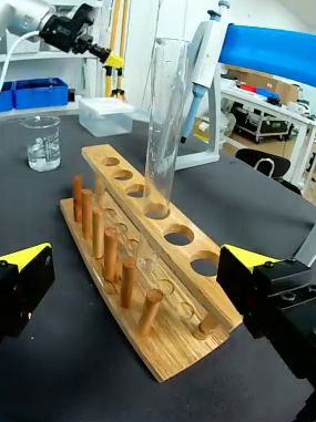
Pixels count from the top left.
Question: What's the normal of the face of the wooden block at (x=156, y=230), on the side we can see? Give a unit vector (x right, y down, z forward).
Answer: [0.11, -0.77, -0.62]

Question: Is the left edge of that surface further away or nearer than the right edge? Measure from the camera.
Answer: Nearer

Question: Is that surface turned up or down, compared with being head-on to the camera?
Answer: Up

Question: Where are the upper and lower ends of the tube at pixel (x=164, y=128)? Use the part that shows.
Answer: (x=173, y=39) and (x=153, y=218)

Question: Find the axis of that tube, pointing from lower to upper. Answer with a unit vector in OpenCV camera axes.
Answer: [0.11, -0.77, -0.62]

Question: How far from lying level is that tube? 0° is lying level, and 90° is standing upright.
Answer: 89 degrees

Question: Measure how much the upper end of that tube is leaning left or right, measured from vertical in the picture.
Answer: Right by 6 degrees

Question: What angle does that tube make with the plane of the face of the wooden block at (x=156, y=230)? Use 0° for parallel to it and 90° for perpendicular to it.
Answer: 90 degrees

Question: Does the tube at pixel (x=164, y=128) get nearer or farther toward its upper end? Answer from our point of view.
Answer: Nearer

